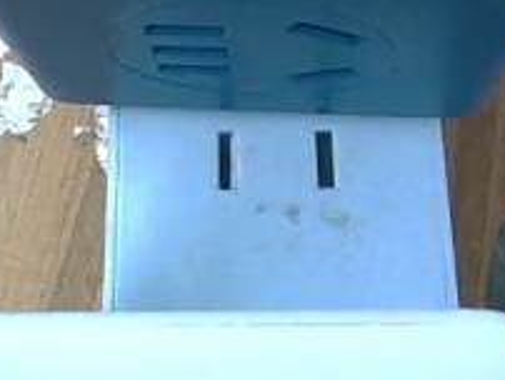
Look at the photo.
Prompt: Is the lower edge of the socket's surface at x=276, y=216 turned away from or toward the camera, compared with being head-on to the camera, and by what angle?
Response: Toward by 8°

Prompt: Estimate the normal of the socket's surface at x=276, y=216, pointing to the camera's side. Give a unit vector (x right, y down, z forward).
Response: x=-0.01, y=-0.16, z=-0.99

